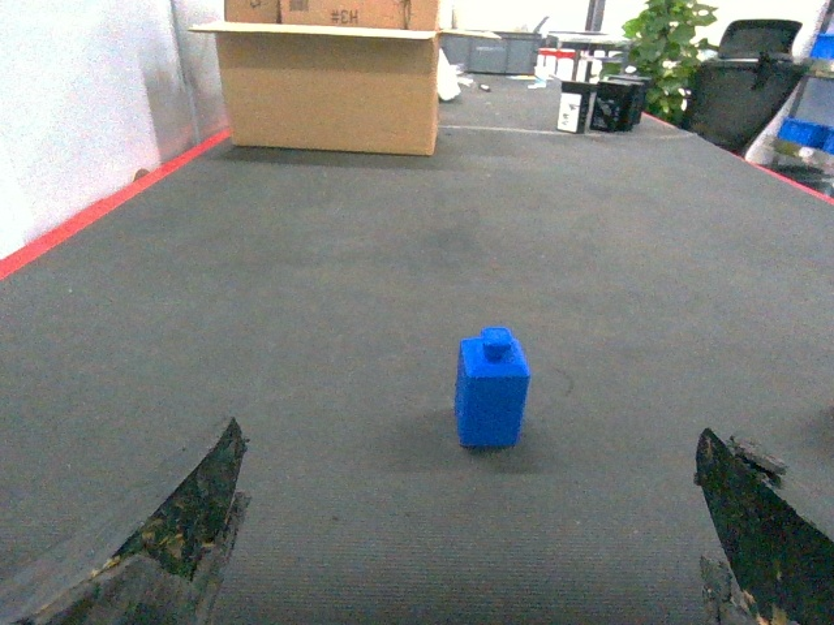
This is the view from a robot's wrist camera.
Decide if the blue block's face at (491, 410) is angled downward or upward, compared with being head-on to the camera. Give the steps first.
Normal (right, down, forward): (0.04, 0.52, -0.85)
Result: down

